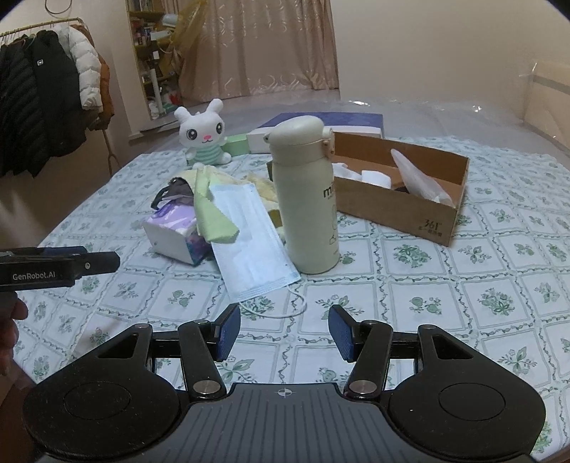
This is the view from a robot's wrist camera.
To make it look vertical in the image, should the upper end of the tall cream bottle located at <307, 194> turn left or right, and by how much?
turn it 6 degrees right
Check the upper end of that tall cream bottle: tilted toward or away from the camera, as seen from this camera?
toward the camera
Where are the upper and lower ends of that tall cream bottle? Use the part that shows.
<298, 116> and <313, 274>
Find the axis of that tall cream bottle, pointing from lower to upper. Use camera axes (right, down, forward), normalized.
[-0.13, -0.84, -0.53]
